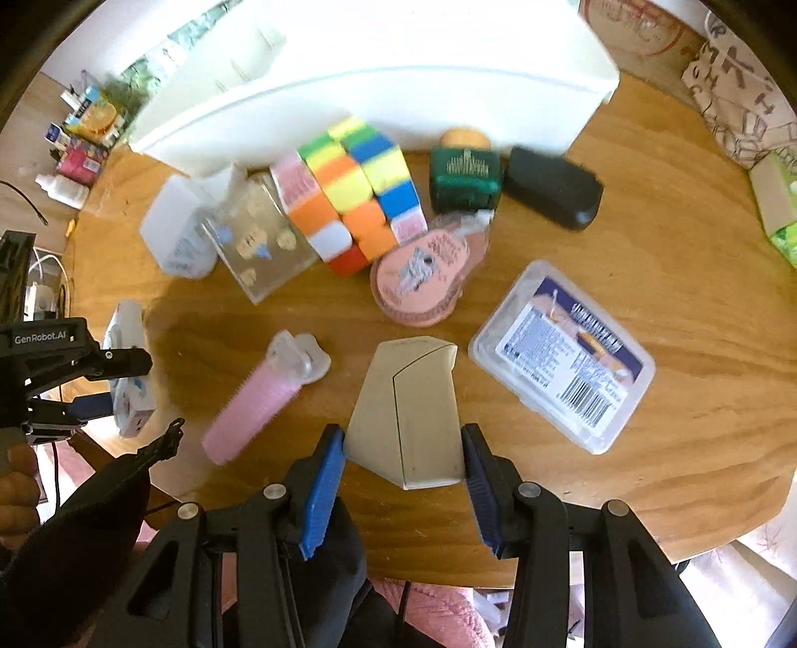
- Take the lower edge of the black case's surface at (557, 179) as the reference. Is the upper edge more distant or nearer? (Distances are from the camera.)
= More distant
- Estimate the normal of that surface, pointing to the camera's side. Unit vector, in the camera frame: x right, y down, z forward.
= (-0.20, -0.07, -0.98)
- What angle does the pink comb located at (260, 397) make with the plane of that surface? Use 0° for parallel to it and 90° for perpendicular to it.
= 3°
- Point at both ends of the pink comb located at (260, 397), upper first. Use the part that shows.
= (314, 337) and (209, 459)
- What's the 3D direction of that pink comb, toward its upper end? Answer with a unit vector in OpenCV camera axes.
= (0.72, -0.69, -0.04)
